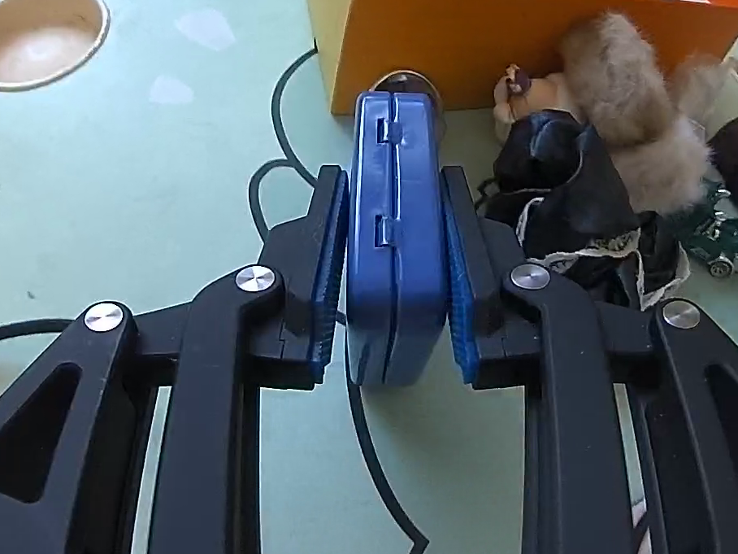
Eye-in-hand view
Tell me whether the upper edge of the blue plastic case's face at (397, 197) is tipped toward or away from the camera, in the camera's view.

Away from the camera

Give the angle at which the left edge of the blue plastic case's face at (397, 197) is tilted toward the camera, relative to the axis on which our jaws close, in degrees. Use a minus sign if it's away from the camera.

-2

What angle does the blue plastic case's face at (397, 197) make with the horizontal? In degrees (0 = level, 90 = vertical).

13°

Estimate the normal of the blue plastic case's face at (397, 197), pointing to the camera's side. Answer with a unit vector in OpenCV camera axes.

[-0.04, -0.46, -0.89]

